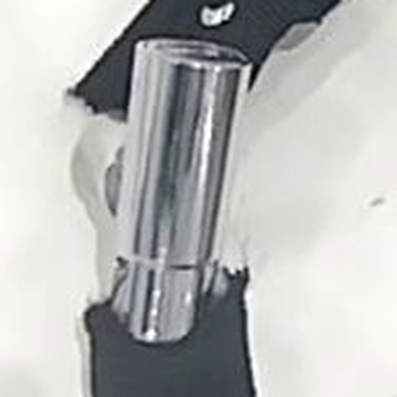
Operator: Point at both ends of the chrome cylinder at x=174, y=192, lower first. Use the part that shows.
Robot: x=162, y=343 and x=187, y=39
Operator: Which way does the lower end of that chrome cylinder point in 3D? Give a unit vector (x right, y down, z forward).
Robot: [-0.09, 0.96, 0.27]
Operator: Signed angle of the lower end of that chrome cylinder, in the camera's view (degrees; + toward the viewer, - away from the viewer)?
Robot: -16
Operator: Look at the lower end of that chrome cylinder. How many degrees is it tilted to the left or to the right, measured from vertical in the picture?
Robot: Left by 5°
